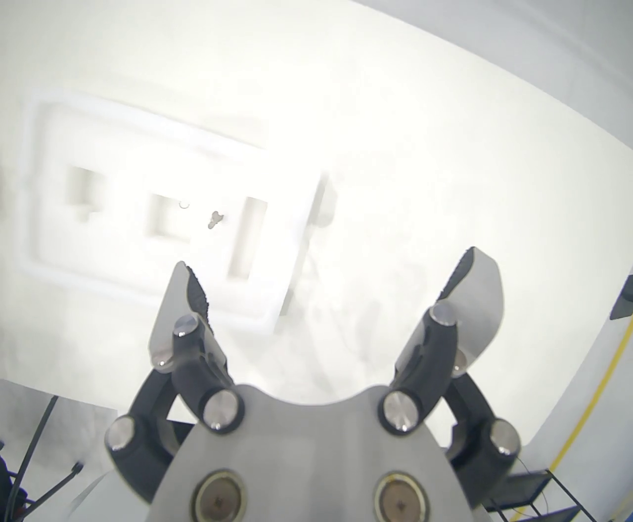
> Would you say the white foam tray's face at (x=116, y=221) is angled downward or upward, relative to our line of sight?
Down
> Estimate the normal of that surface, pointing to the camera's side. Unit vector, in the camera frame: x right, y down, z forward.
x=0.09, y=0.27, z=-0.96
